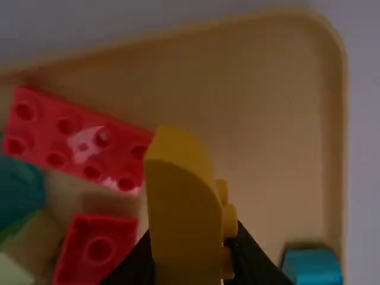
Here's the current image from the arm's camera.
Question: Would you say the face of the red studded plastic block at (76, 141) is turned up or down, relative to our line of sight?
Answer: down

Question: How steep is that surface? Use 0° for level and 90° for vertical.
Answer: 5°

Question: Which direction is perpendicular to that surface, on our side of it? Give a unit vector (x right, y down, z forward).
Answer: (0.16, 0.24, -0.96)

